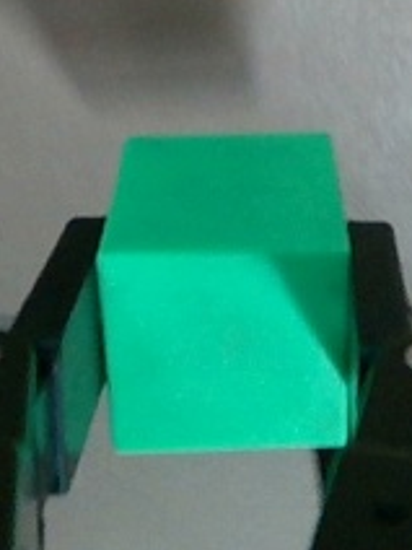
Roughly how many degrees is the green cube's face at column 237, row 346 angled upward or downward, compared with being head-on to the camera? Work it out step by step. Normal (right, down, forward): [-0.07, 0.48, -0.87]
Result: Downward by 33°.
